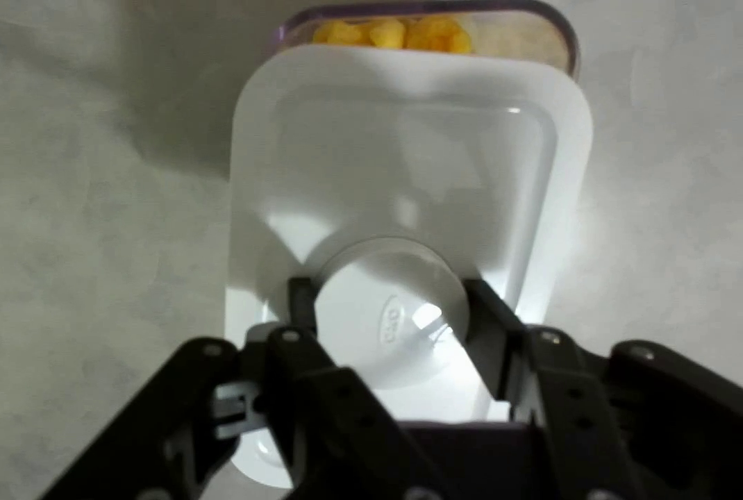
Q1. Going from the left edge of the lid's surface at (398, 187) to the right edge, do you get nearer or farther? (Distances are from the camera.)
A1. farther

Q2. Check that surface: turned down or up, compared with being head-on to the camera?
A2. down

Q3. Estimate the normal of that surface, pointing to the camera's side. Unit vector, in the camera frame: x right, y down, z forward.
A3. x=0.19, y=0.29, z=-0.94

